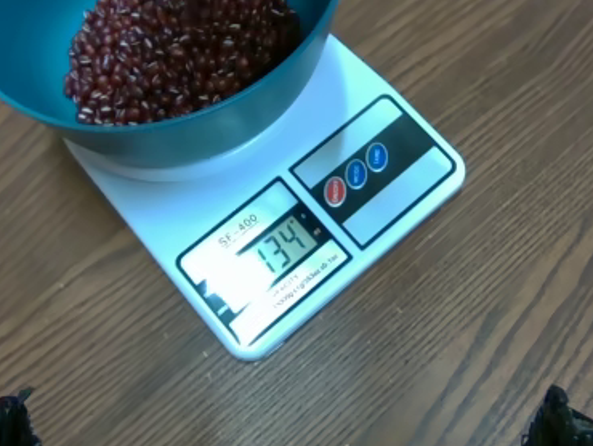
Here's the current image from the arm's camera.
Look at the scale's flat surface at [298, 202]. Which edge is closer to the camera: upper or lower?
Lower
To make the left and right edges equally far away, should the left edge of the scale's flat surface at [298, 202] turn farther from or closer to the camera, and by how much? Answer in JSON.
{"turn": "none", "degrees": 0}
